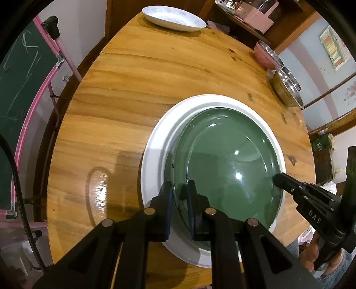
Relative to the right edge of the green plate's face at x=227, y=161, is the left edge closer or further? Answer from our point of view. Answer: Closer.
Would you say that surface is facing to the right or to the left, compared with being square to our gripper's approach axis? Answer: Right.
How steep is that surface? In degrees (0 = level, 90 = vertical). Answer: 8 degrees.
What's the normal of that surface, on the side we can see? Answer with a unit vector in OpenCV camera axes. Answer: [0.32, -0.18, -0.93]
